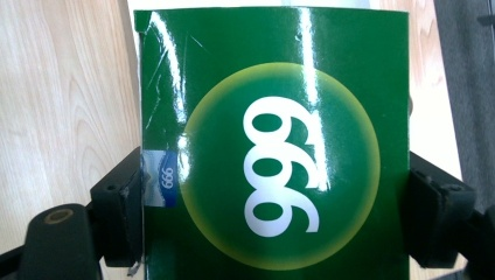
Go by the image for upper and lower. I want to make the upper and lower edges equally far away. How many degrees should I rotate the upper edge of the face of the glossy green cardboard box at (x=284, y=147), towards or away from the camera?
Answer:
turn it 5 degrees away from the camera
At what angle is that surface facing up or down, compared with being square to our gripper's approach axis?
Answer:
15 degrees up
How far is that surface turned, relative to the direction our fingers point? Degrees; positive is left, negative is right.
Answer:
-1
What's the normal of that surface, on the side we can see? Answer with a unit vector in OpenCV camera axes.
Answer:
x=0.03, y=0.06, z=-1.00
